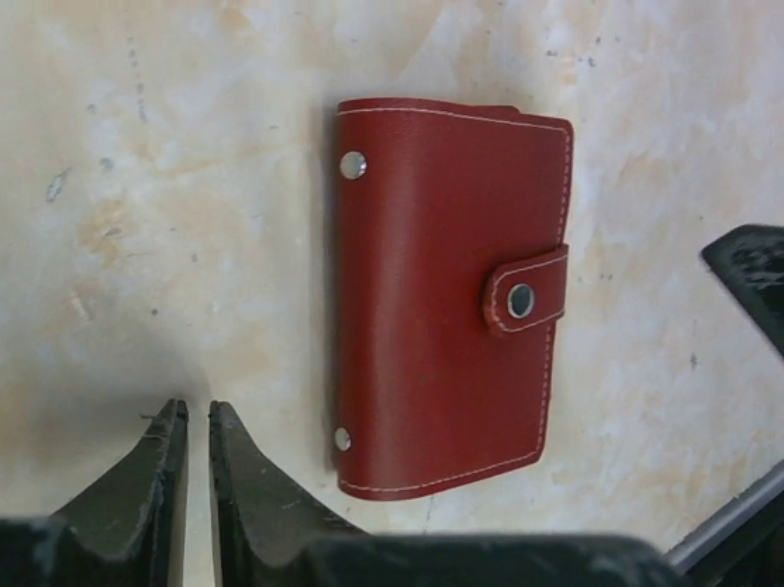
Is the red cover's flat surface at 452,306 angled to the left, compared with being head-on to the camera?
no
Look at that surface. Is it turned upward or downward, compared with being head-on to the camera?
down
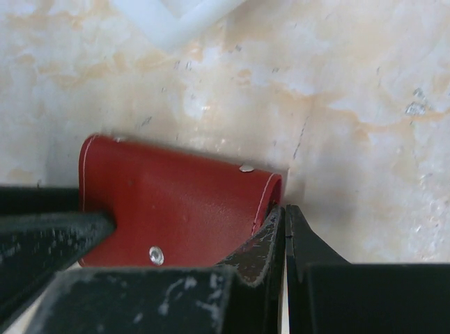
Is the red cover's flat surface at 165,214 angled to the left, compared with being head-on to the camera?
yes
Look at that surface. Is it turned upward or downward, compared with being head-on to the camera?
down
